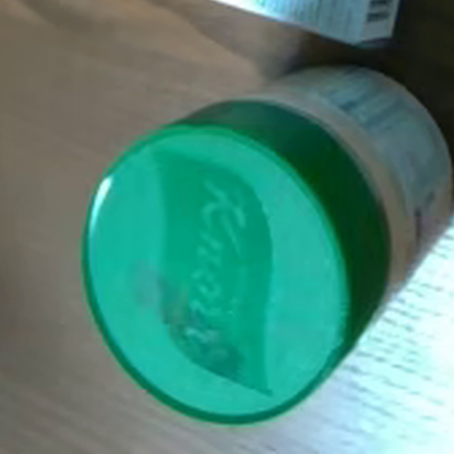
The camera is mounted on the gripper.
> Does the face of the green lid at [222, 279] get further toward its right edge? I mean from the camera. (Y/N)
N
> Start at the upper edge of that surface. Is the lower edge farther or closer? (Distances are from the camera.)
farther
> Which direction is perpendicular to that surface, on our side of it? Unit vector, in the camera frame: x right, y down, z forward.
(-0.48, 0.30, -0.82)
